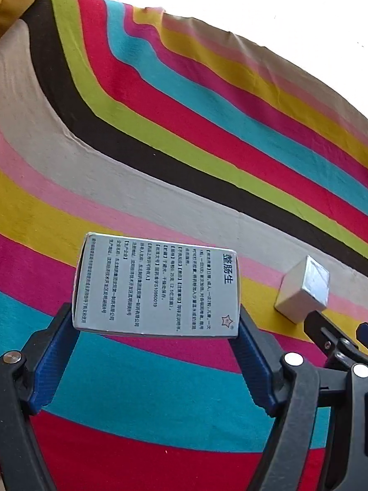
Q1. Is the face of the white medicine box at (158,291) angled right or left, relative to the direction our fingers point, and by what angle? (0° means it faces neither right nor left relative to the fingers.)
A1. 9° right.

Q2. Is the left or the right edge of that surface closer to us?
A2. Left.

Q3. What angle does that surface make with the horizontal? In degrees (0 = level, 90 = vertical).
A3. 13°.

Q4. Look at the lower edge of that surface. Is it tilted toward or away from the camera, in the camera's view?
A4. Toward.

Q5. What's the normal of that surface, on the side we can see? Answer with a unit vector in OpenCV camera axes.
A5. x=0.25, y=-0.35, z=-0.90

